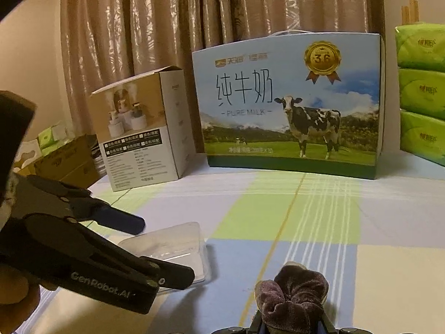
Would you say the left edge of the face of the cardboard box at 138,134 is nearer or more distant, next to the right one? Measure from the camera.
more distant
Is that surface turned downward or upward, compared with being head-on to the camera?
down
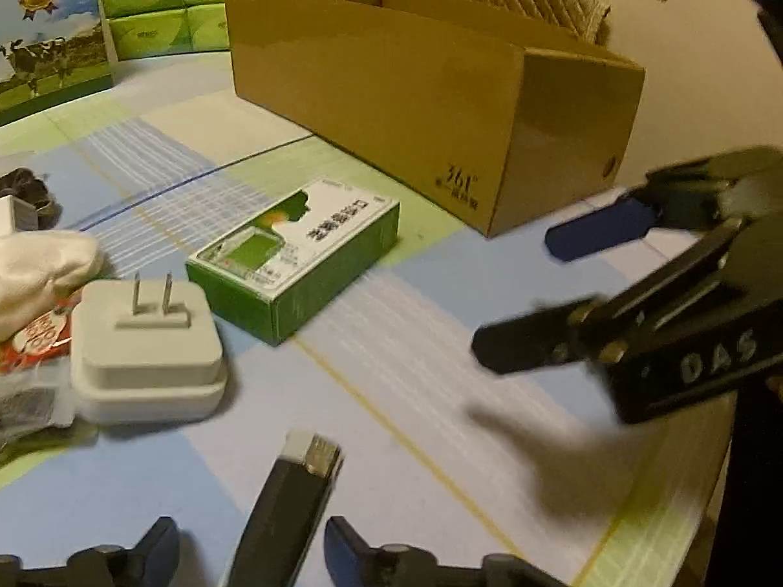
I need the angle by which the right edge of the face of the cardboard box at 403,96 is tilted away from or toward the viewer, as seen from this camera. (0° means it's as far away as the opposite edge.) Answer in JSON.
{"direction": "toward", "degrees": 46}
